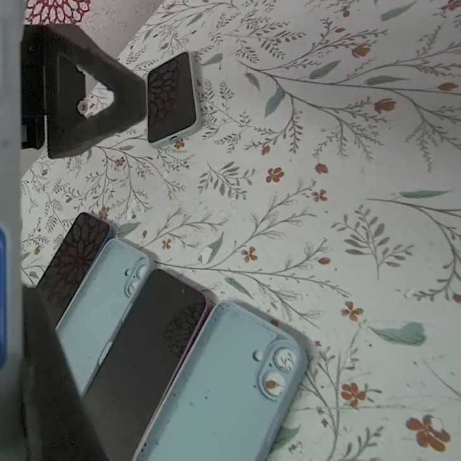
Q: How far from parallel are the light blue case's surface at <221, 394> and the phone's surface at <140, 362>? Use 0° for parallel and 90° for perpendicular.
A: 2 degrees
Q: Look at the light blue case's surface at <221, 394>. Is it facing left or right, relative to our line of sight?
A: Left
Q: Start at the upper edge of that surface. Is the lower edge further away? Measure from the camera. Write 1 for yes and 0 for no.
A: 0
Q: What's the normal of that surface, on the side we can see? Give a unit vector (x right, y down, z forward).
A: x=-0.47, y=-0.50, z=-0.73
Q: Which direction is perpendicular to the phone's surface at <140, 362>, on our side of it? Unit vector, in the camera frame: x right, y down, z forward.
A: x=-0.46, y=-0.47, z=-0.76
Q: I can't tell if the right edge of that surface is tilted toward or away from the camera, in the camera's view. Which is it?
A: Toward the camera
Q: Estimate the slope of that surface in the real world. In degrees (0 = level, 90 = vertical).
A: 2 degrees
